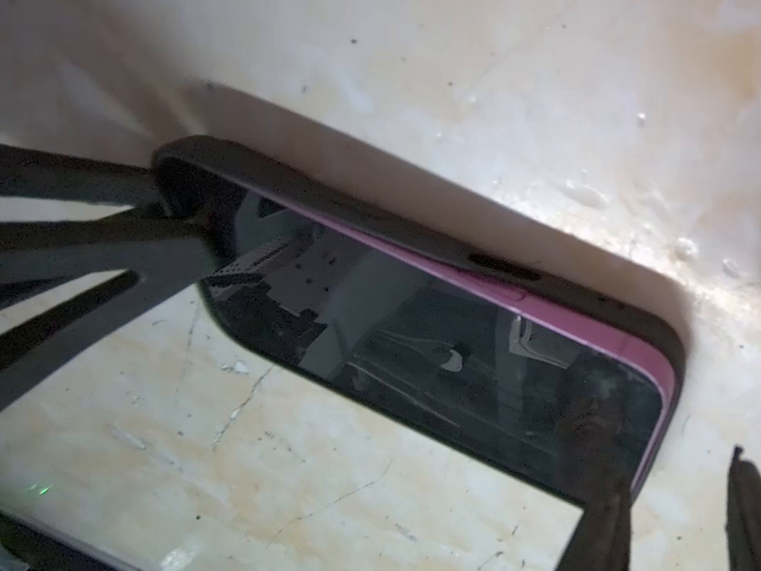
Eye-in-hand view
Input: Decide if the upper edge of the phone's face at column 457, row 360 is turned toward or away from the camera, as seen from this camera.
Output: toward
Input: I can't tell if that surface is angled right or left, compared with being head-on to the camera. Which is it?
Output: left
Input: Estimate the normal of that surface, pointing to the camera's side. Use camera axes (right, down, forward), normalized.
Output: x=-0.64, y=0.53, z=-0.56
